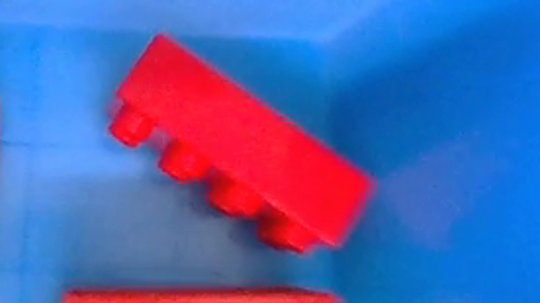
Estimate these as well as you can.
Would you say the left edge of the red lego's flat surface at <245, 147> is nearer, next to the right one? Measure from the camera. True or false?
true
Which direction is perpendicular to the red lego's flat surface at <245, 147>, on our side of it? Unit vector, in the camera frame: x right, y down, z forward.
(0.29, -0.08, -0.95)
